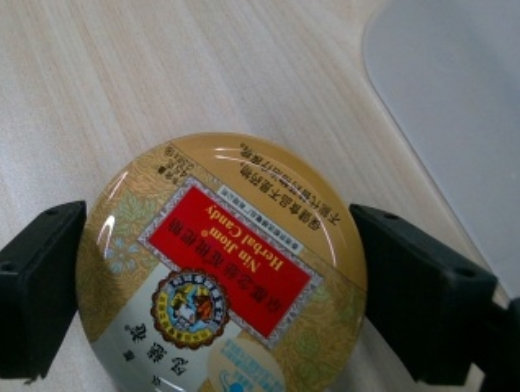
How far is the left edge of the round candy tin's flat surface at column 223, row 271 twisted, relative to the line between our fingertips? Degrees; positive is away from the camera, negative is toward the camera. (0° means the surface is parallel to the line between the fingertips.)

0

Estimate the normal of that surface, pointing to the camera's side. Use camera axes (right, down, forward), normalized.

x=0.22, y=-0.21, z=-0.95

